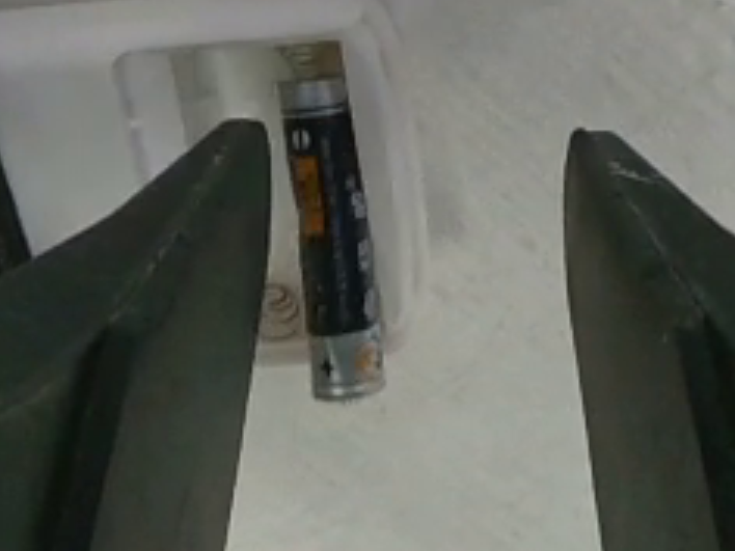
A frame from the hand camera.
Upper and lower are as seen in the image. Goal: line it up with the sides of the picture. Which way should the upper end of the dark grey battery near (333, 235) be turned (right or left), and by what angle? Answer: Turn it 8 deg right
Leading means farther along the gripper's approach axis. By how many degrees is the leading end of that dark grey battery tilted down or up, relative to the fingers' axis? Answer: 45 deg up
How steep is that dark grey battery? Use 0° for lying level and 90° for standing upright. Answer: 27 deg
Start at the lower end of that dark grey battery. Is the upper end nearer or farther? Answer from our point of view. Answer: Nearer
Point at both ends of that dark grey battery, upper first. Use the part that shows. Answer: (310, 79) and (357, 397)
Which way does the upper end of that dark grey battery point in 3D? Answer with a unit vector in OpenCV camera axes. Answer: [-0.14, -0.95, -0.29]
